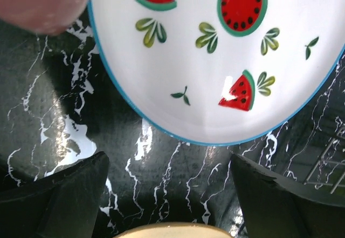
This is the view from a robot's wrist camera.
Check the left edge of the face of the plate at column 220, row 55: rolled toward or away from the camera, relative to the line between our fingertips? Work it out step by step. Normal (right, down, forward): x=0.30, y=0.32, z=-0.90
Line between the fingertips: x=1.00, y=0.01, z=0.00
Result: Toward
